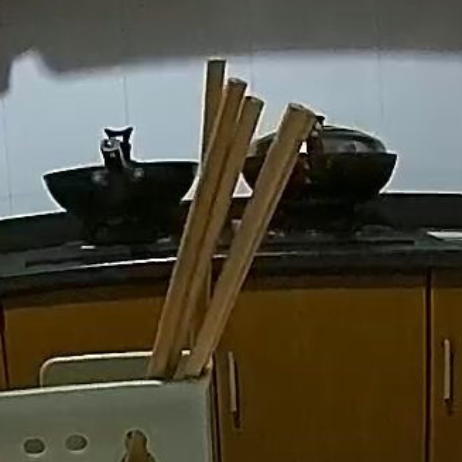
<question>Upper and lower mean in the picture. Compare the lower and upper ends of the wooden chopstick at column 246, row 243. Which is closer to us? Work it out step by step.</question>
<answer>Ends: upper column 304, row 106; lower column 191, row 382
Axis, lower to upper (right, down, forward): [0.35, -0.89, -0.28]
Result: the upper end</answer>
